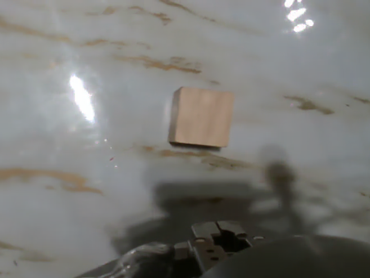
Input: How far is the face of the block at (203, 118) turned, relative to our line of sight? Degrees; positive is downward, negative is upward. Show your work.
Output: Normal (right, down, forward): x=0.20, y=0.00, z=-0.98
Result: -3
